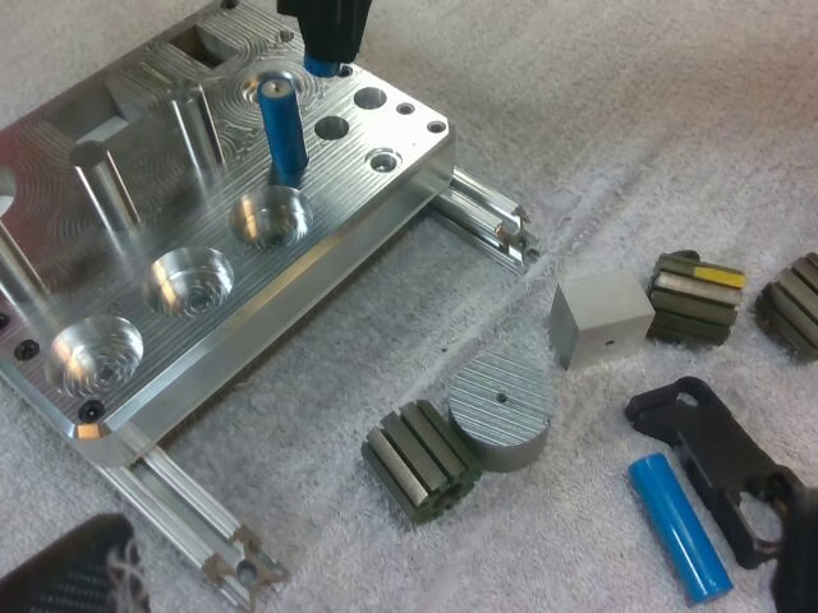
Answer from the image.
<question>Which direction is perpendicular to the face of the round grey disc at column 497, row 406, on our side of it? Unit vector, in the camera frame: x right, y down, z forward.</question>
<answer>x=0.01, y=-0.60, z=-0.80</answer>
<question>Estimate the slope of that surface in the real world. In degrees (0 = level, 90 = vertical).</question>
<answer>2 degrees</answer>
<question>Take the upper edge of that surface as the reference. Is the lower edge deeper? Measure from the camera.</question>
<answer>no</answer>
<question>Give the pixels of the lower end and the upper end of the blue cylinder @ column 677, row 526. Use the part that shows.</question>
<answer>column 714, row 598 and column 642, row 458</answer>
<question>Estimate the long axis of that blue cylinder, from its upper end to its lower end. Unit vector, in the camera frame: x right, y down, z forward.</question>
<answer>x=0.31, y=0.79, z=-0.53</answer>
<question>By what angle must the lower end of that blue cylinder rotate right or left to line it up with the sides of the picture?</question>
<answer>turn it 27 degrees left</answer>
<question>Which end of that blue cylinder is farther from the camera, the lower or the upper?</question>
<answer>upper</answer>
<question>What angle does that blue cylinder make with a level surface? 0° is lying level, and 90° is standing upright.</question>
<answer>1 degree</answer>
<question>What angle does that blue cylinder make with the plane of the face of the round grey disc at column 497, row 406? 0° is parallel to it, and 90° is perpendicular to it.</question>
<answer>2 degrees</answer>
